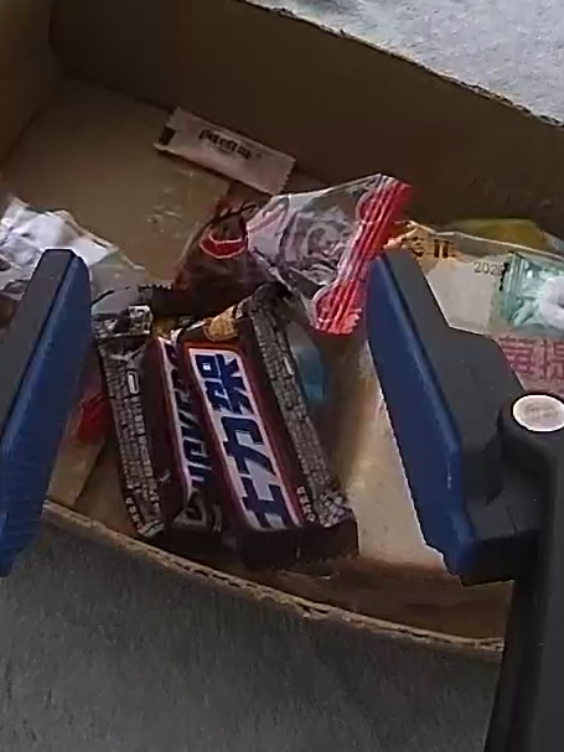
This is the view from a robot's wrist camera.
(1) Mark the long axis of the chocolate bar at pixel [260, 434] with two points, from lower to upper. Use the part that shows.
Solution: [305, 566] and [216, 300]
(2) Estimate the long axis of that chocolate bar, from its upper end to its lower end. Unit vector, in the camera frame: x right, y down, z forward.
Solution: [0.32, 0.95, -0.02]
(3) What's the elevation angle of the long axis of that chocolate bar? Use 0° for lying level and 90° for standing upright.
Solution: 14 degrees
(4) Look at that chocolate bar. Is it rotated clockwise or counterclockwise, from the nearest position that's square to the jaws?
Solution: Counterclockwise
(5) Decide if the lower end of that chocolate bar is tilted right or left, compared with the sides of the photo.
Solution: Right
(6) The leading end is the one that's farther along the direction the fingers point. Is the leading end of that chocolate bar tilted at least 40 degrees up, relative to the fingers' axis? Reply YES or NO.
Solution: YES
